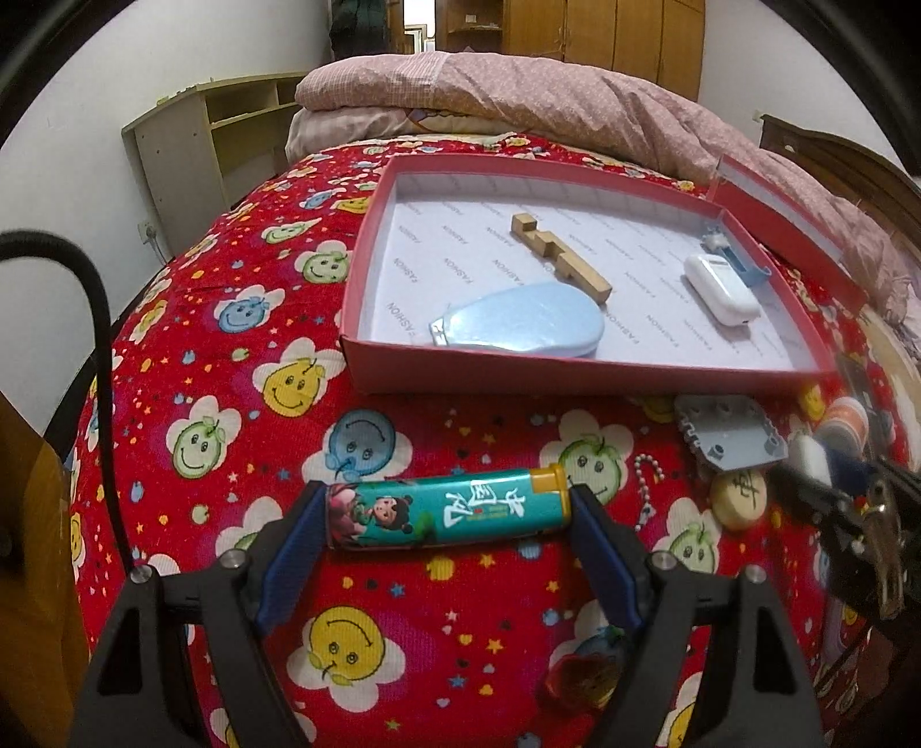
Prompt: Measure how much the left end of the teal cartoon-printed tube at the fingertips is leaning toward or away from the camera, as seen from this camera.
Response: 3 degrees toward

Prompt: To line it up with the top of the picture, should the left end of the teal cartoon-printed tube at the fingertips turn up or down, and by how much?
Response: turn it 5 degrees up

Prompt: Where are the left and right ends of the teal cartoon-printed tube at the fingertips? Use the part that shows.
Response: <325, 518> and <570, 497>

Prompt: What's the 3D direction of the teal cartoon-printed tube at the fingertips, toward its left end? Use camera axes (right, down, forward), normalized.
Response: (-0.99, 0.07, -0.11)

